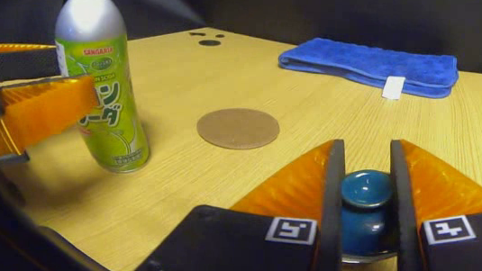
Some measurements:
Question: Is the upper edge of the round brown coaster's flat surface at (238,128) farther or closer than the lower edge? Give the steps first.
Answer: Normal (right, down, forward): (-0.01, -0.84, -0.55)
Result: farther

